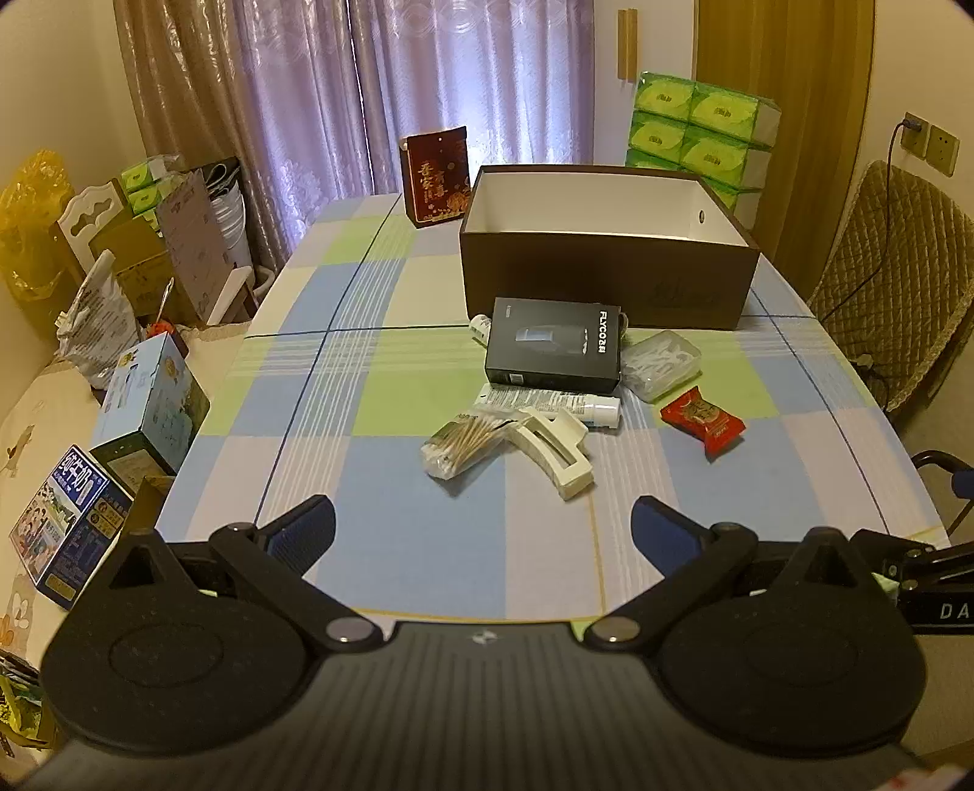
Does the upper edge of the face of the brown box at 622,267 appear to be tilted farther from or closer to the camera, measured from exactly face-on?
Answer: closer to the camera
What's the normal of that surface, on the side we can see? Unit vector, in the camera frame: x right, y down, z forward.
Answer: x=-0.09, y=0.73, z=-0.68
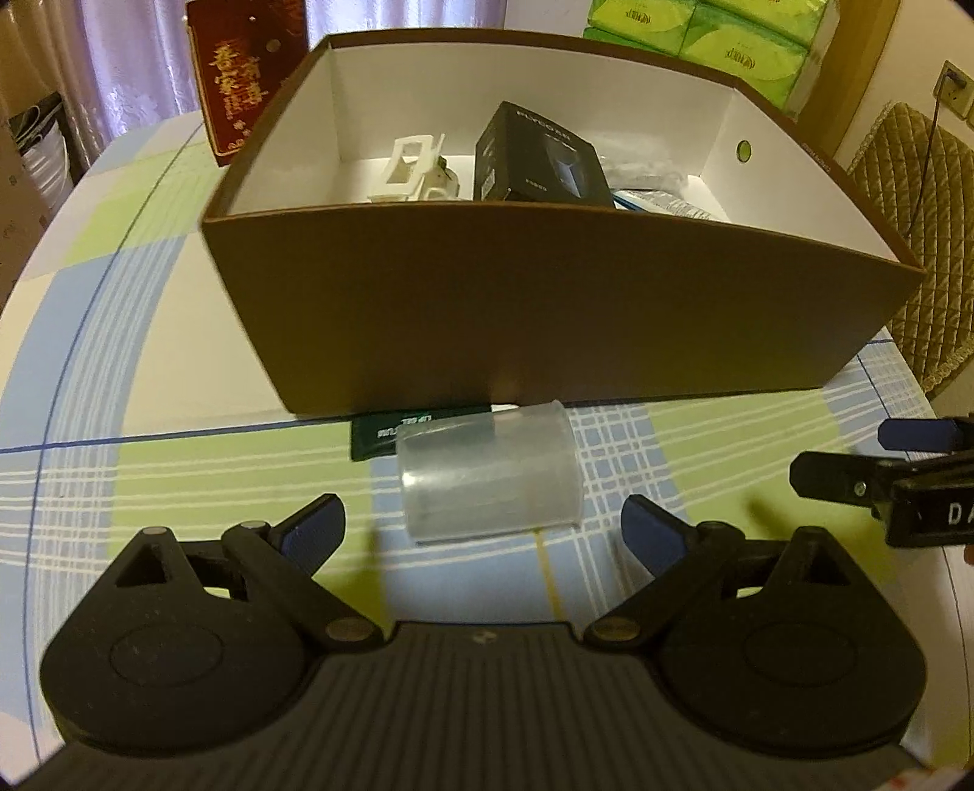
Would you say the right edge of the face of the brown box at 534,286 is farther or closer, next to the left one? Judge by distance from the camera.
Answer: farther
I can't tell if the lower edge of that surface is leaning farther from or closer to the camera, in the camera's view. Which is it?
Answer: farther from the camera
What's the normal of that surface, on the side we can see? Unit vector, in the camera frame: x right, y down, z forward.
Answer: x=0.10, y=0.86, z=-0.50
